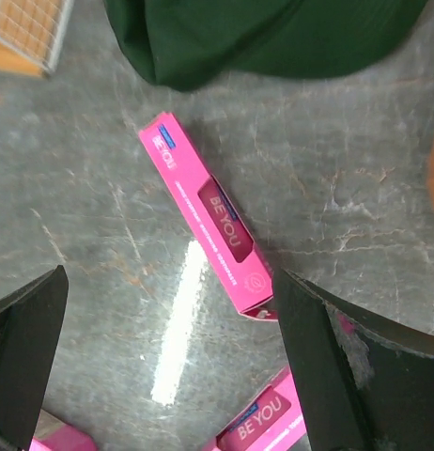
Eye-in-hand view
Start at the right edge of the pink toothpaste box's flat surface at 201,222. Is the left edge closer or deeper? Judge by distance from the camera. Deeper.
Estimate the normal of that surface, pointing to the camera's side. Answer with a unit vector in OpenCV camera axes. x=-0.22, y=-0.06, z=-0.97
